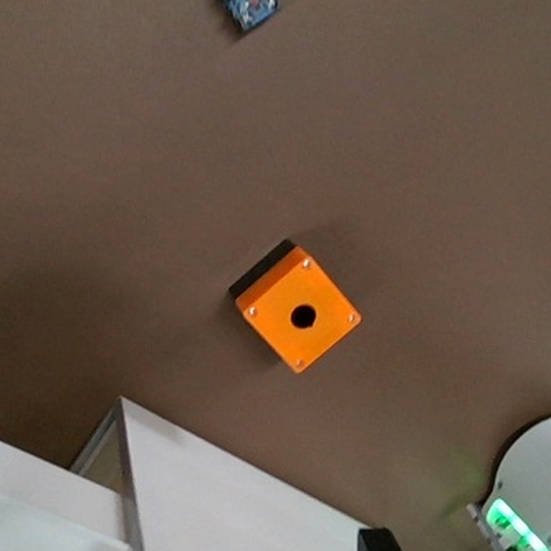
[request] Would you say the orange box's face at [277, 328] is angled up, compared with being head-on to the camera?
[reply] No.
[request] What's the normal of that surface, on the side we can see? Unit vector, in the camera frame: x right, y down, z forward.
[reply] [0.25, 0.25, -0.94]
